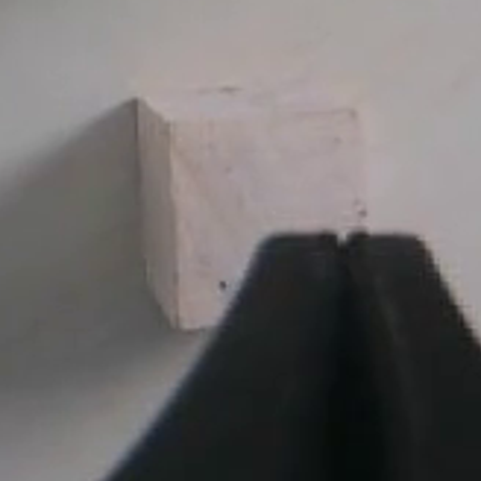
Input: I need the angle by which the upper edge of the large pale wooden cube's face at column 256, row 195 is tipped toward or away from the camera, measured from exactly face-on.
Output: 10° toward
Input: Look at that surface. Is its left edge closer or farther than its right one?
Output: closer
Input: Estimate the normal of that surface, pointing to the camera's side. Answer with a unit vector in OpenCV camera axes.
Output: (0.21, 0.19, -0.96)
